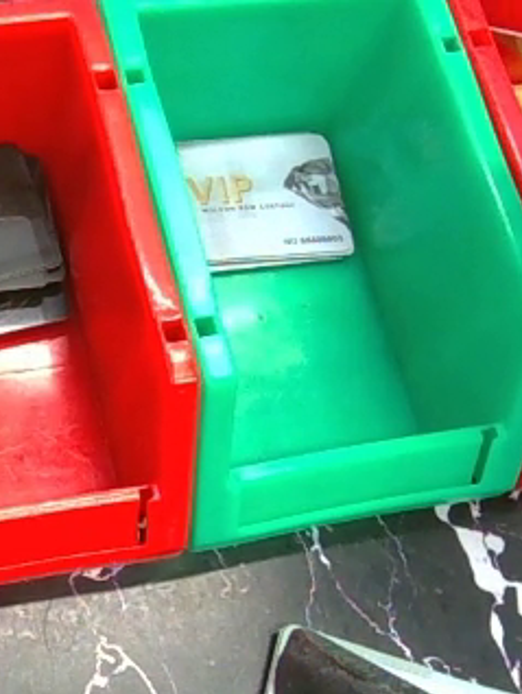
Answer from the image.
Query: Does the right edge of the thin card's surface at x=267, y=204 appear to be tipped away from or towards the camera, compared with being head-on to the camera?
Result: Away from the camera.
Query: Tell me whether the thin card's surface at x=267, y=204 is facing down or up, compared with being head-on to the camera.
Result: Up.
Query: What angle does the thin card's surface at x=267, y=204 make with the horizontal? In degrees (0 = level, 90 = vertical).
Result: 1 degree.
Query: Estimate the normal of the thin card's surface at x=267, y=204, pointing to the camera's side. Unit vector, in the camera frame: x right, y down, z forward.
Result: (0.34, -0.40, -0.85)
